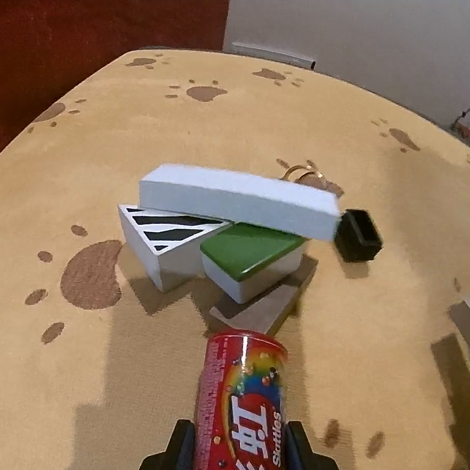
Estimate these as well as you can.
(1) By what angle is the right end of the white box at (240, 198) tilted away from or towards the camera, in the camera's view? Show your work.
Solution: Ends: right (338, 224); left (139, 183)
Axis, left to right (right, down, forward): [0.97, 0.21, -0.09]
Result: towards the camera by 6 degrees
